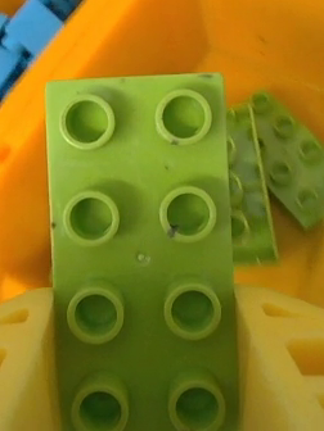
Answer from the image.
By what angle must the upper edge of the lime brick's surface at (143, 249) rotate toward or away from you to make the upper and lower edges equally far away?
turn it 7° away from me
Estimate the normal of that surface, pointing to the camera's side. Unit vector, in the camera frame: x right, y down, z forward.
[0.01, 0.05, -1.00]
